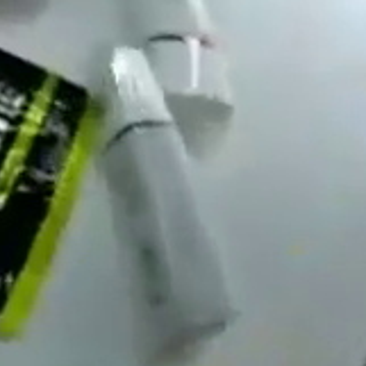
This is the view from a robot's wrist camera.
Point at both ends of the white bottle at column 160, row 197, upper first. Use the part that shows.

column 106, row 52 and column 199, row 346

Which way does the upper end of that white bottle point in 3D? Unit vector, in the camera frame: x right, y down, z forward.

(-0.33, -0.90, 0.30)

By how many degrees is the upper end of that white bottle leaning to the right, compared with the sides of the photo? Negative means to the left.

-18

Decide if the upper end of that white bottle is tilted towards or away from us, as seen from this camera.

Away.

